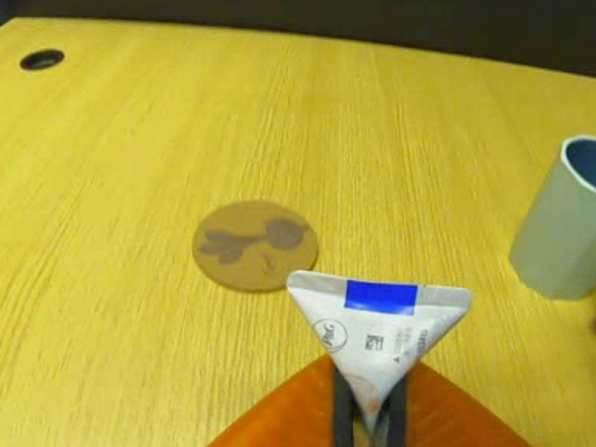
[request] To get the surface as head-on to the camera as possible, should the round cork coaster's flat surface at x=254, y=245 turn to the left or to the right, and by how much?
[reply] 0 degrees.
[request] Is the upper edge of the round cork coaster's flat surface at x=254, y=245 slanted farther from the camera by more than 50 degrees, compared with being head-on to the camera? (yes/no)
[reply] No.
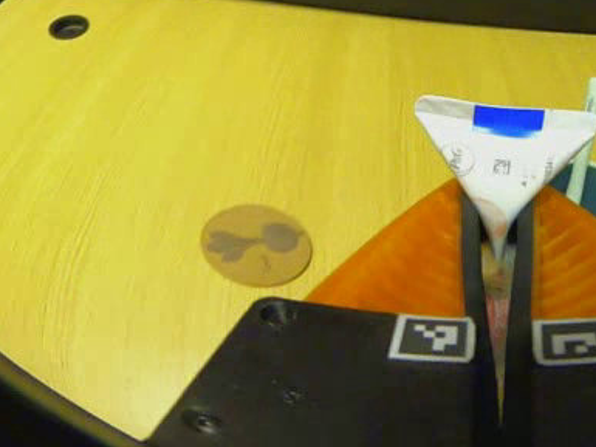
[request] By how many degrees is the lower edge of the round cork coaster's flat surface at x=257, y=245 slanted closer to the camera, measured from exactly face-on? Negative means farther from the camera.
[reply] 26
